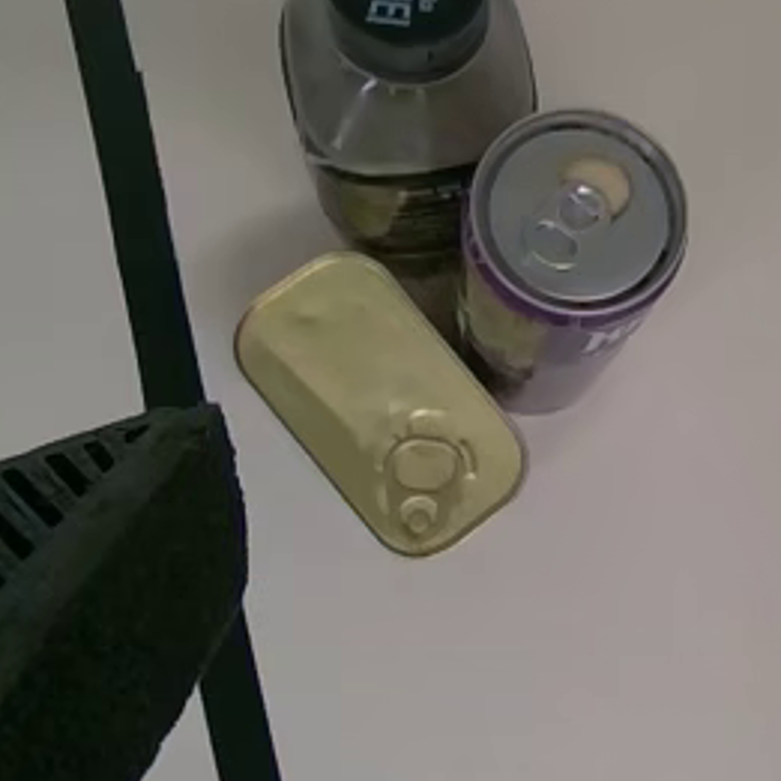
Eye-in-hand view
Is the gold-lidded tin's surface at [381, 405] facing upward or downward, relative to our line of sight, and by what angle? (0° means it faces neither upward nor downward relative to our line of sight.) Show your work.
Normal (right, down, forward): (-0.07, -0.14, -0.99)
Result: upward by 7 deg
